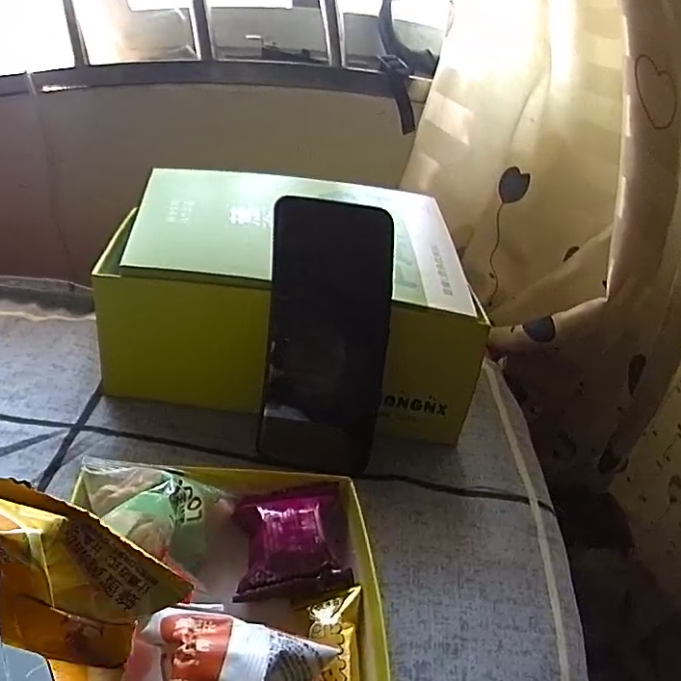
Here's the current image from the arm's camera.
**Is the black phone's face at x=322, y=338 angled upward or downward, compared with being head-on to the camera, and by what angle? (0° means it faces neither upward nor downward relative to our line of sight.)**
7 deg downward

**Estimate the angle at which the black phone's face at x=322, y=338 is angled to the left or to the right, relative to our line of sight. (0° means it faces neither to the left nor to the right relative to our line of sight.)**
1 deg to the right

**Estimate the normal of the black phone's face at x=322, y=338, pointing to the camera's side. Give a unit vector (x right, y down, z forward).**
x=0.05, y=0.13, z=-0.99

